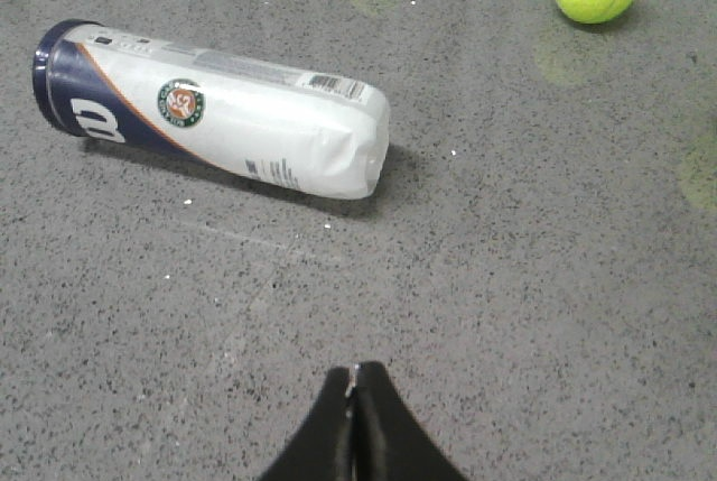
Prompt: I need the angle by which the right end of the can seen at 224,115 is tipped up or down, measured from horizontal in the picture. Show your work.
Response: Ends: right 385,153; left 32,69
Result: Down by 13 deg

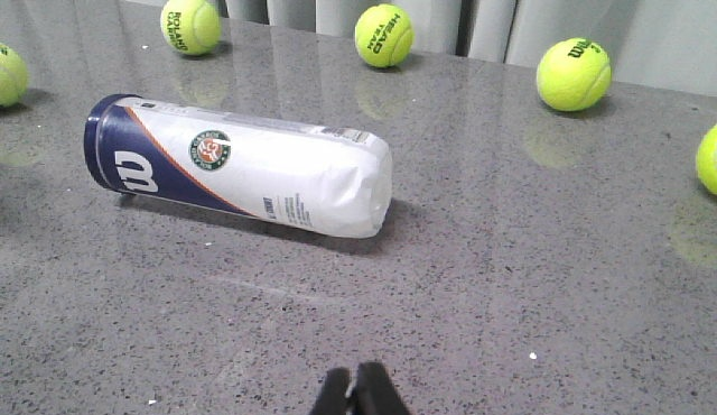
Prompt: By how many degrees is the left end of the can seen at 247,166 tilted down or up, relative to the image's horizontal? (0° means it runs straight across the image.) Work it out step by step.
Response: Ends: left 83,138; right 392,191
Result: Up by 10 deg

